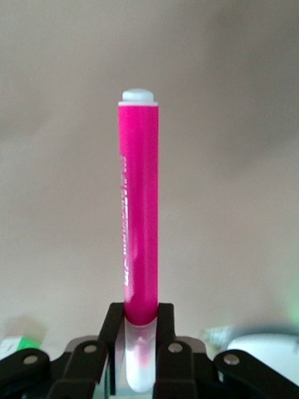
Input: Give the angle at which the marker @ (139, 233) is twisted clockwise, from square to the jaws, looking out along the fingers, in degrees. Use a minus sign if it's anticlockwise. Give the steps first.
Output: Ends: lower (141, 391); upper (138, 89)
Axis, upper to lower (right, down, forward): (0.00, 0.93, 0.38)
Fingers: (0.04, -0.10, 0.99)
Result: 2
